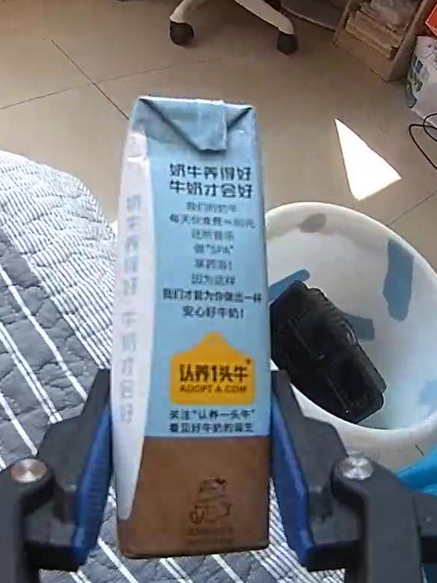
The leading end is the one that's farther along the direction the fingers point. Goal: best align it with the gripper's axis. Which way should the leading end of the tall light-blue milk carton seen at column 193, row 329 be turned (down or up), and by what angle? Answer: turn it down by 57°
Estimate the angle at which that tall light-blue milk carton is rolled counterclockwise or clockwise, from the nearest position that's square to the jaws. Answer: counterclockwise by 1°
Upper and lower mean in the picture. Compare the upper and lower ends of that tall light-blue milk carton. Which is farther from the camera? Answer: upper
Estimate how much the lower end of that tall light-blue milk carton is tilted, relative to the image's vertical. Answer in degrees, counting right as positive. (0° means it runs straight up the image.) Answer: 1
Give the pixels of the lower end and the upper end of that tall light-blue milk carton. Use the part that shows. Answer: column 194, row 560 and column 190, row 96
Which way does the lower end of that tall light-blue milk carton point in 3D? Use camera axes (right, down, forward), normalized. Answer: x=0.03, y=0.96, z=-0.26
